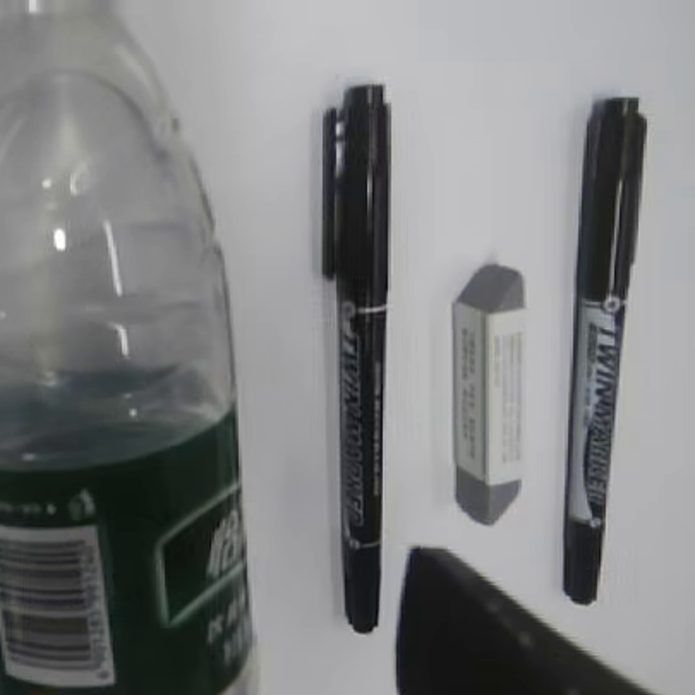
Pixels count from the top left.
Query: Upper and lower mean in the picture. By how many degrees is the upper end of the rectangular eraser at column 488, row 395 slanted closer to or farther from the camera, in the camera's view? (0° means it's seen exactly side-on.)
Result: Closer to the camera by 20°.
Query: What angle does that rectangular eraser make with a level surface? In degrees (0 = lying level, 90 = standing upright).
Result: 2°.
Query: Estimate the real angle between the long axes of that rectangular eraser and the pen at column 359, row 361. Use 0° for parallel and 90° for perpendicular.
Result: 2°.
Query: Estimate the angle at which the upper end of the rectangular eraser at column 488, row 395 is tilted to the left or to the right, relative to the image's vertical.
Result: 0°.
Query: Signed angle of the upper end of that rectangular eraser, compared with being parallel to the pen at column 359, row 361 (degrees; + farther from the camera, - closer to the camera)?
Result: 1
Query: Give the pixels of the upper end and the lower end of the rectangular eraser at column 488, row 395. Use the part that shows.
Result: column 488, row 266 and column 489, row 524
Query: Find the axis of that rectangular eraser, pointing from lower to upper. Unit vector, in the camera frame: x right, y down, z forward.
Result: (-0.06, -0.96, -0.29)
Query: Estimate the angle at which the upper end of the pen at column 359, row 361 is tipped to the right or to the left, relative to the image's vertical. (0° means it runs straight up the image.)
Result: To the left by 1°.
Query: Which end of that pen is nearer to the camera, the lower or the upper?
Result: The upper end.
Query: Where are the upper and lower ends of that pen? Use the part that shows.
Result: column 356, row 87 and column 363, row 632
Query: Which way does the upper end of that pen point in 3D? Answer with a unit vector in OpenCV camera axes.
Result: (-0.02, -0.95, -0.30)
